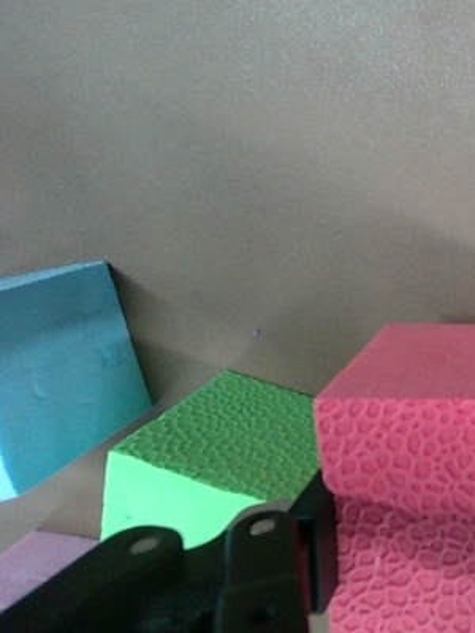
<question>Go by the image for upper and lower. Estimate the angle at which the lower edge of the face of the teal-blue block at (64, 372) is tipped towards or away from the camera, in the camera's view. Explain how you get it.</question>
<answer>Normal (right, down, forward): (0.82, -0.11, -0.56)
Result: 6° towards the camera</answer>
